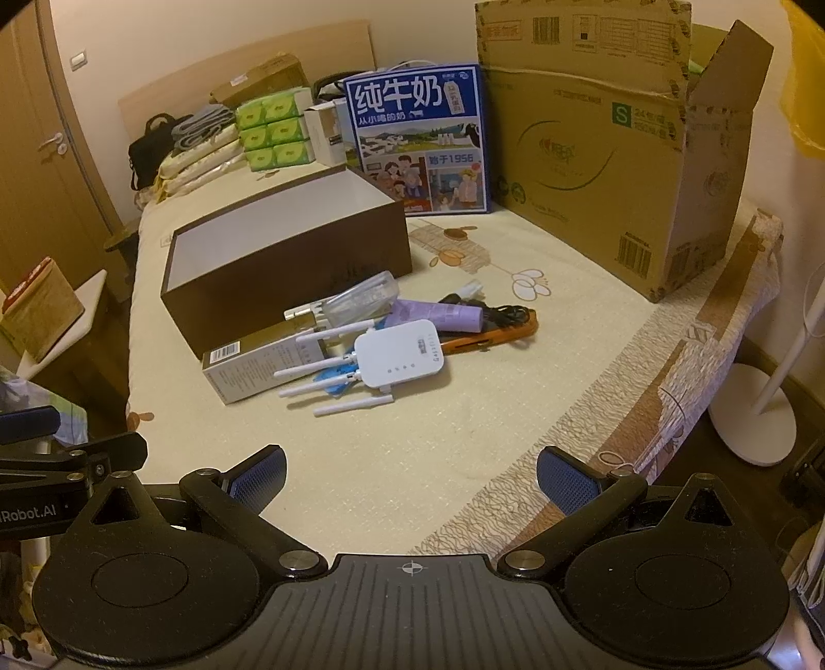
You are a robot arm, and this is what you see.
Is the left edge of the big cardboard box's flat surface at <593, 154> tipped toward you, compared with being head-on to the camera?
No
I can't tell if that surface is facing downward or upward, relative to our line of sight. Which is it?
Down
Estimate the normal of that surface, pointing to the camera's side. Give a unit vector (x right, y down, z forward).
(-0.88, 0.41, -0.23)
